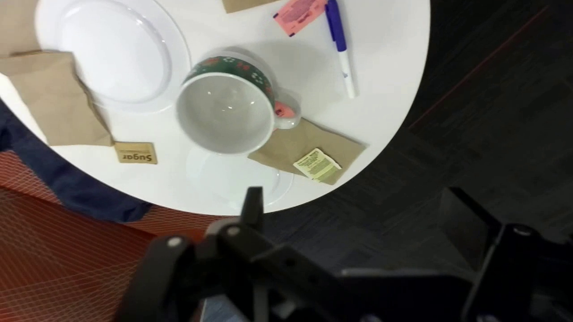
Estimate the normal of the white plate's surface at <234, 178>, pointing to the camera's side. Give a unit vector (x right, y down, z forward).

x=-0.02, y=0.65, z=-0.76

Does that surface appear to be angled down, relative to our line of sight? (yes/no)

Yes.

